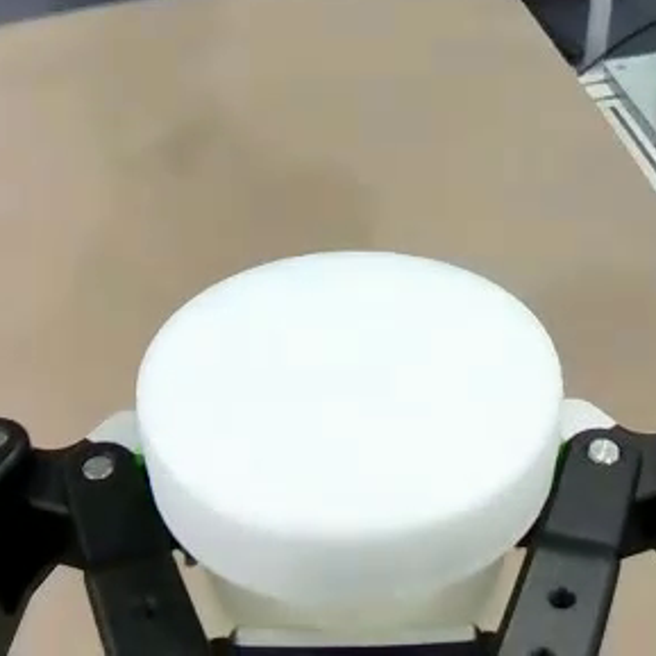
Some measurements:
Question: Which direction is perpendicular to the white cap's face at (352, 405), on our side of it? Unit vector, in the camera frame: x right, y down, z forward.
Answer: [-0.06, -0.70, -0.71]

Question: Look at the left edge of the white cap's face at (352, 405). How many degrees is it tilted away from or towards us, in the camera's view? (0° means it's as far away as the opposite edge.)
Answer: Away by 3 deg

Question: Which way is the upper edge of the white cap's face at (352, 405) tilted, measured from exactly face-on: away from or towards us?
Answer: Away

